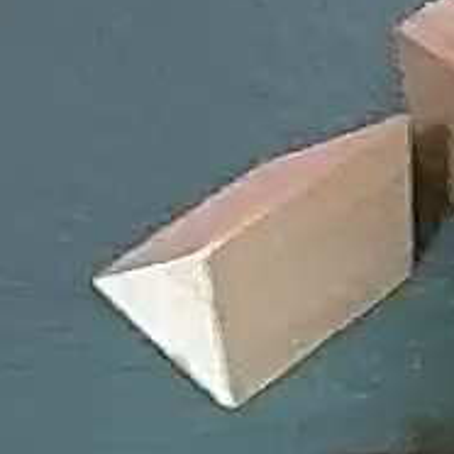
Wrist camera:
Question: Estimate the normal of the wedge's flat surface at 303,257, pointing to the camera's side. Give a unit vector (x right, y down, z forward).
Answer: (0.61, 0.52, -0.59)

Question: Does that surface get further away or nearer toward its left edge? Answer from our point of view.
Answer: Nearer

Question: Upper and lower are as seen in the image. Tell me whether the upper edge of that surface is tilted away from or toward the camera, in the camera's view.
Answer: Toward

